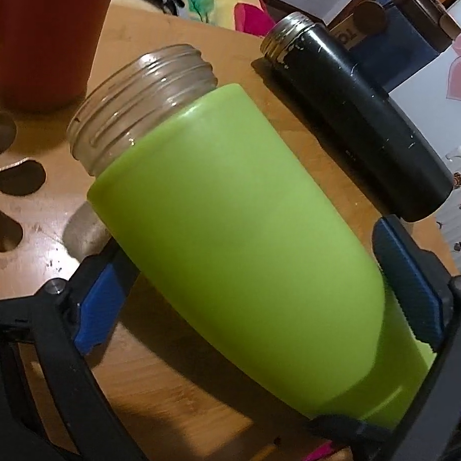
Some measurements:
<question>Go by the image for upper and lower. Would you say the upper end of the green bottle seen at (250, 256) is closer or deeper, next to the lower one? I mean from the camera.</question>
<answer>Closer</answer>
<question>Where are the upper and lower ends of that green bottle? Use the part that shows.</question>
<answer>(115, 73) and (408, 413)</answer>
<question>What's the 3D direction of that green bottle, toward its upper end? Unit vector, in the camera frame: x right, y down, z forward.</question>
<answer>(-0.62, -0.76, -0.19)</answer>
